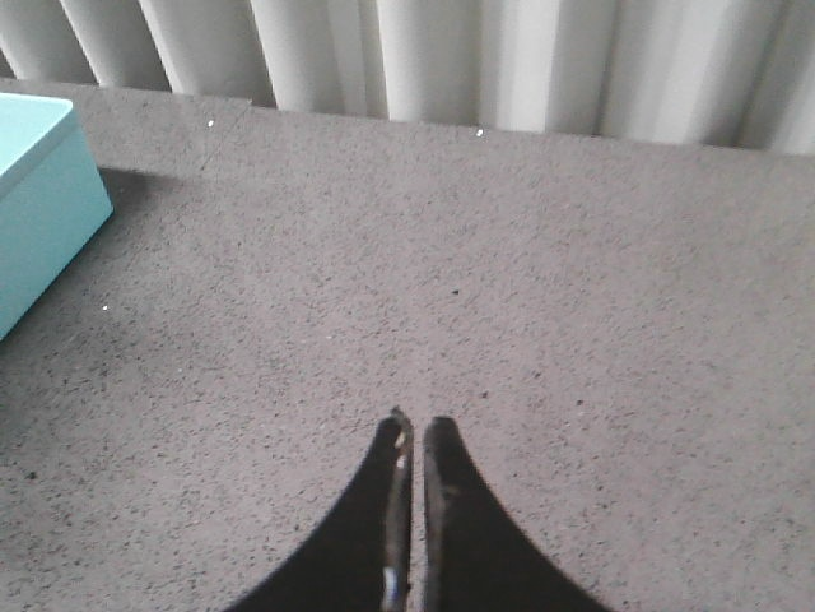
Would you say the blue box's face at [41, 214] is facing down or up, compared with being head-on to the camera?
Down

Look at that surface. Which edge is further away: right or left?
Right

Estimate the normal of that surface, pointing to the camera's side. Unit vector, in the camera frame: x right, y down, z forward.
x=0.97, y=0.19, z=-0.13

